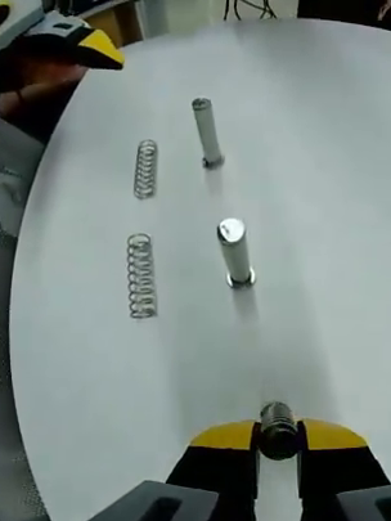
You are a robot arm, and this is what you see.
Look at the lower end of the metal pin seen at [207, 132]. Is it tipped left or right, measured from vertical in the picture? right
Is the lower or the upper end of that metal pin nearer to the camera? upper
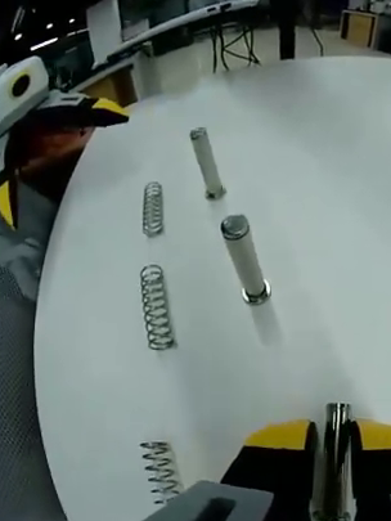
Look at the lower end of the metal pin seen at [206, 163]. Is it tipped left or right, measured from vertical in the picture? right
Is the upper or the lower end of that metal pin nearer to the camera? upper
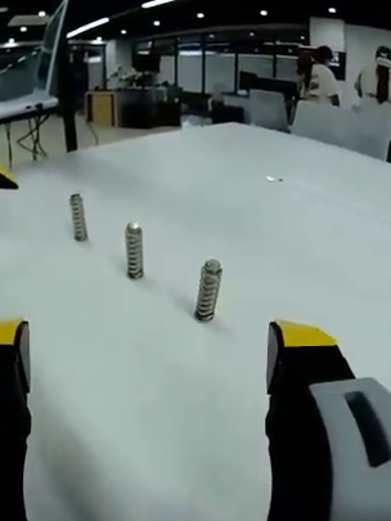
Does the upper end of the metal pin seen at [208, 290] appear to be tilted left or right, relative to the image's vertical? right
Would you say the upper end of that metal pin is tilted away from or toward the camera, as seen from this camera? toward
